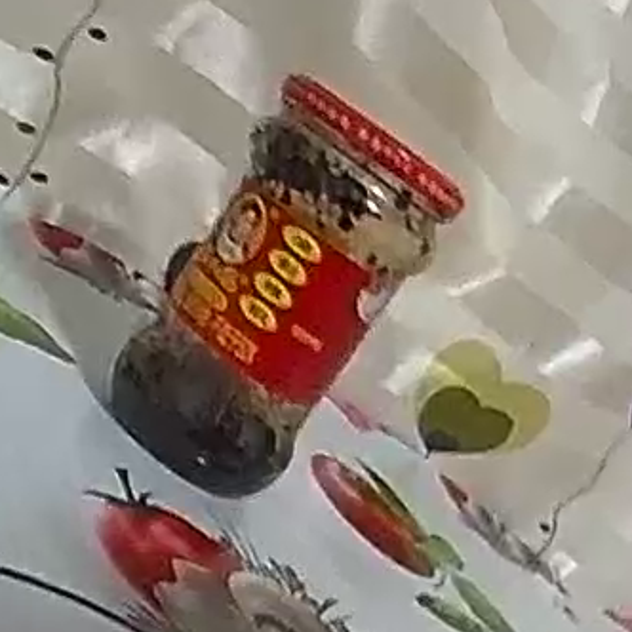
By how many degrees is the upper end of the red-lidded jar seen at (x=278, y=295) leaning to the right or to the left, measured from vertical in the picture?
To the right by 33°.
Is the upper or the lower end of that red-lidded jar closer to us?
The upper end.
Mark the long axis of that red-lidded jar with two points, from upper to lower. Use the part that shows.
(x=383, y=127) and (x=165, y=463)
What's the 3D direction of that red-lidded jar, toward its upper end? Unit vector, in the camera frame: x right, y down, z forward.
[0.58, -0.79, -0.18]
